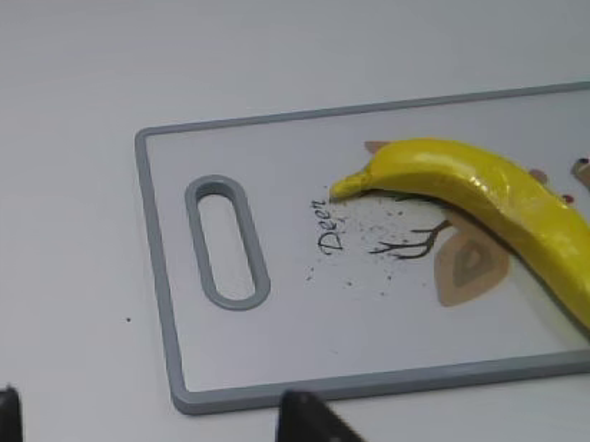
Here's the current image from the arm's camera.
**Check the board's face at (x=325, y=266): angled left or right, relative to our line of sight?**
right

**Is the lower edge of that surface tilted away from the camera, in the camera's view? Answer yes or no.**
no

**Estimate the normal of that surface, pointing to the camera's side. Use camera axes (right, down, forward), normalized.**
[0.11, -0.68, -0.72]

